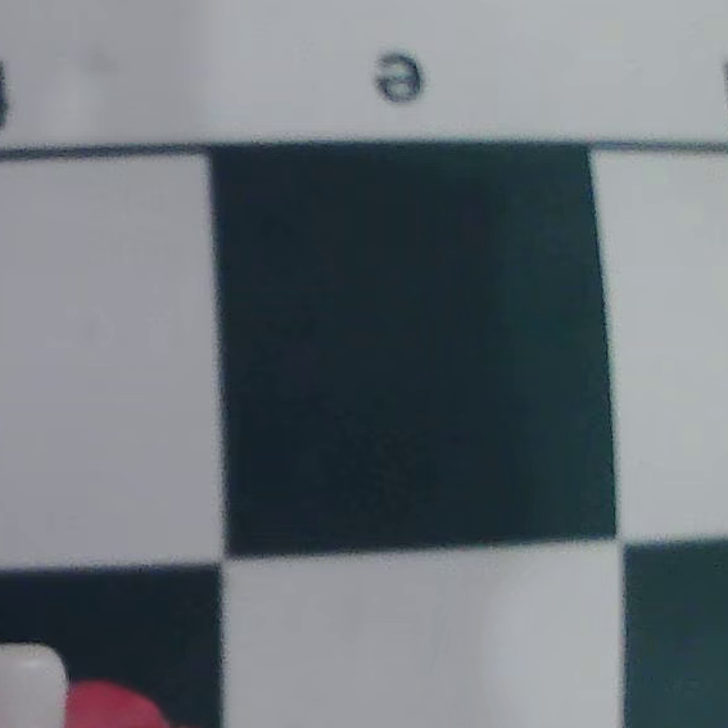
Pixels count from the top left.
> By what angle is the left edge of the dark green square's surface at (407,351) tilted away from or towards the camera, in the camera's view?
towards by 10 degrees
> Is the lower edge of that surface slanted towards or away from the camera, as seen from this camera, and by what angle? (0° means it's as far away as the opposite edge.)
towards by 8 degrees
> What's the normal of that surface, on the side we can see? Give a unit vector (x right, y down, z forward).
[0.14, -0.12, -0.98]
